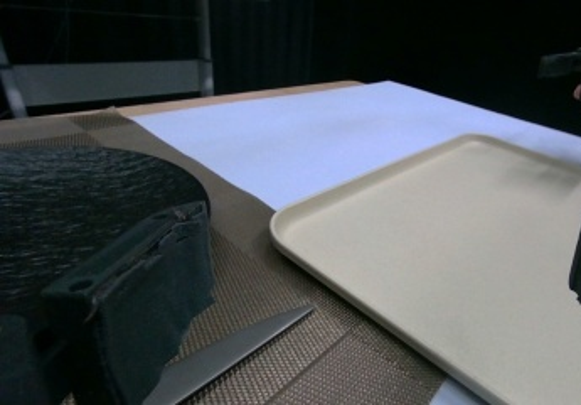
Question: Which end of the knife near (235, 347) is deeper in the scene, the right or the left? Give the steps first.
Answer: Ends: right (312, 304); left (142, 401)
Axis, left to right (right, down, forward): x=0.81, y=-0.28, z=0.51
Result: right

